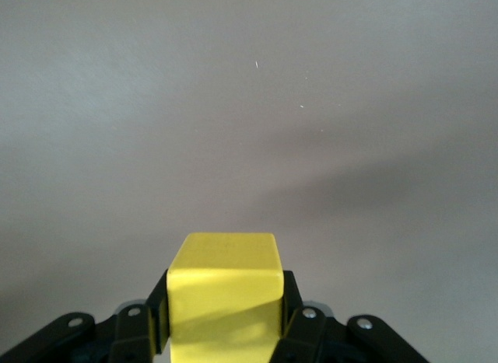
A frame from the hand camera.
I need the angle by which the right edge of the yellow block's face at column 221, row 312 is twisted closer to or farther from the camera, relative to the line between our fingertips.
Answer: 2° closer
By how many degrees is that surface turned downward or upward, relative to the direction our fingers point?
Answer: 2° down
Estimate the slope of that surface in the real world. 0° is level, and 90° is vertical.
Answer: 7°
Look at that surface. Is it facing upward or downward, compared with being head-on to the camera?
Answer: Down
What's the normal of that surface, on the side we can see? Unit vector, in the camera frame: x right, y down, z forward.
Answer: x=-0.03, y=0.16, z=-0.99
